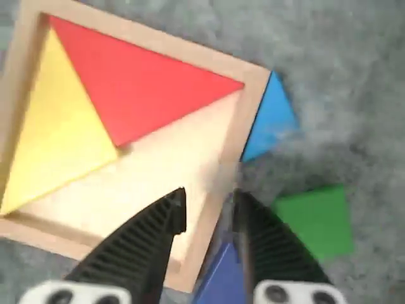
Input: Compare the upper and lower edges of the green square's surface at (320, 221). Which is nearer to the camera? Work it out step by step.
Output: Normal (right, down, forward): x=-0.03, y=0.16, z=-0.99
Result: upper
